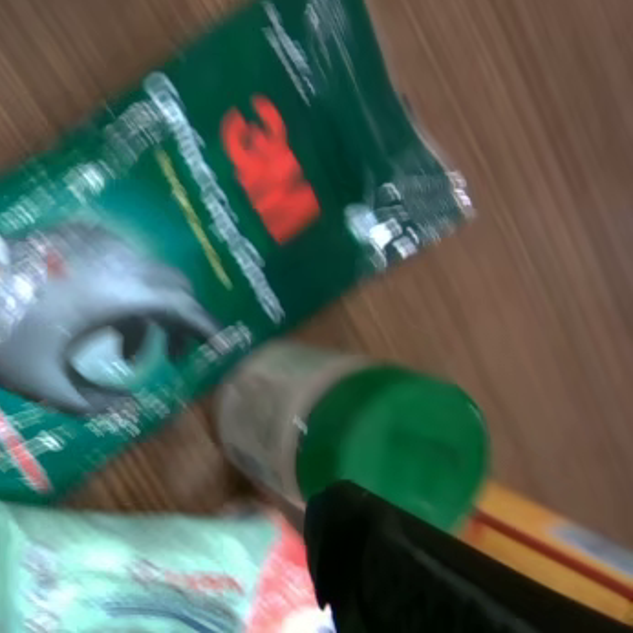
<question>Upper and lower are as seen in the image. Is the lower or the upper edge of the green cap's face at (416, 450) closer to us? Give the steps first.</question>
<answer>Normal (right, down, forward): (0.61, 0.09, -0.79)
Result: the upper edge</answer>
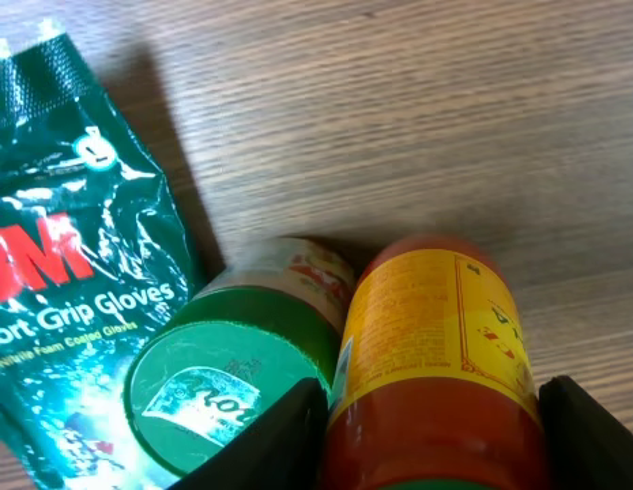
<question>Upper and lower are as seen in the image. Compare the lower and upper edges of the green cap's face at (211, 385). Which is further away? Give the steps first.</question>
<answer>Normal (right, down, forward): (-0.25, 0.29, -0.92)
Result: the lower edge</answer>
